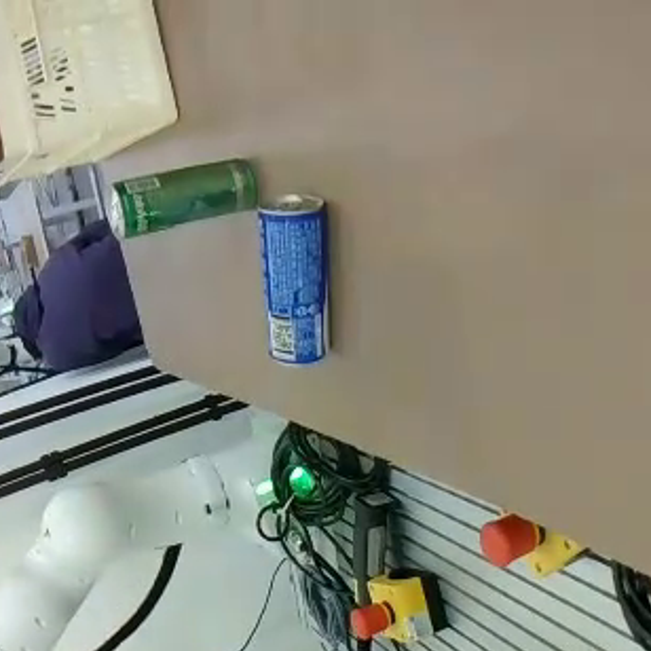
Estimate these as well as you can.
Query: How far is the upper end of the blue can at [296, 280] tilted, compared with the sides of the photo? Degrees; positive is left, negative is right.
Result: 2
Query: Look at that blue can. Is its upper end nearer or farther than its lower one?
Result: nearer
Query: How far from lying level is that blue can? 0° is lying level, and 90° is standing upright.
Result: 1°
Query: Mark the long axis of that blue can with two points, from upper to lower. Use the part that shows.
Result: [292, 195] and [298, 364]
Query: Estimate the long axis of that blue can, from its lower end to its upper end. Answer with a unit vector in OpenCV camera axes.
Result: (-0.01, -0.92, -0.40)
